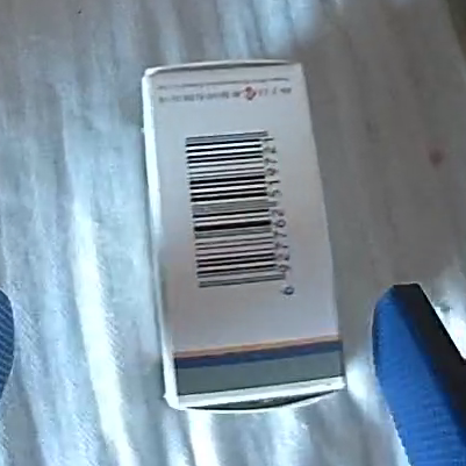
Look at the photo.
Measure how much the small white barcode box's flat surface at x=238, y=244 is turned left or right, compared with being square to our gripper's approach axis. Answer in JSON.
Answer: {"direction": "right", "degrees": 2}
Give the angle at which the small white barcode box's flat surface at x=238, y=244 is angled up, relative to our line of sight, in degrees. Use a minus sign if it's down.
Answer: 10
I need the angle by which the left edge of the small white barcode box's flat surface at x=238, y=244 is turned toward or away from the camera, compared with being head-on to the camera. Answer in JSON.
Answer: {"direction": "toward", "degrees": 6}
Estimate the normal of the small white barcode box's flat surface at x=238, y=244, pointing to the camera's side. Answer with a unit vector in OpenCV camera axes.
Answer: x=0.10, y=-0.20, z=-0.98
